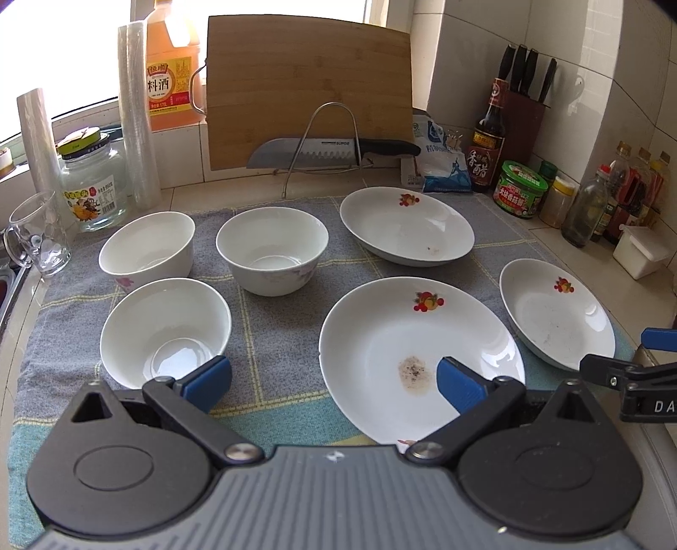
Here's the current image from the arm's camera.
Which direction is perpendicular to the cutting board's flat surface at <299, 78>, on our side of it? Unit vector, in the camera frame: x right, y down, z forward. [0.43, 0.35, -0.83]
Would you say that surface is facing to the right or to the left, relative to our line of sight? right
